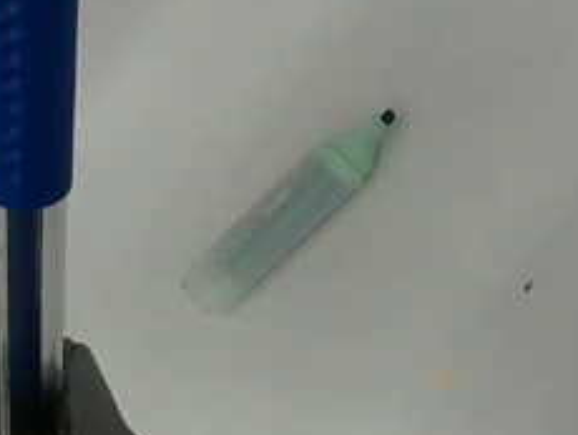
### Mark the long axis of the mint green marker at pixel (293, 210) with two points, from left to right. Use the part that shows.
(197, 303) and (393, 112)

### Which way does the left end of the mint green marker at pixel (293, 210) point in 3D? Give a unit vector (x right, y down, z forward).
x=-0.70, y=0.71, z=0.06

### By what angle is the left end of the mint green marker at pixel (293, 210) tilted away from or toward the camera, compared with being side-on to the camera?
3° away from the camera.

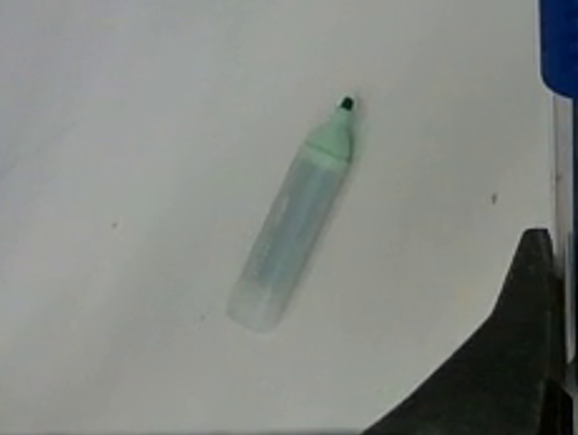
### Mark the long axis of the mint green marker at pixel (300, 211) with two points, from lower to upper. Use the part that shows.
(246, 328) and (352, 99)

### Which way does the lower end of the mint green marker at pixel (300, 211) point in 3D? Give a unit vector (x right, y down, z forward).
x=-0.40, y=0.91, z=0.14

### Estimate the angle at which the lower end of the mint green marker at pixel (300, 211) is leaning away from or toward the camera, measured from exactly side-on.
8° away from the camera.

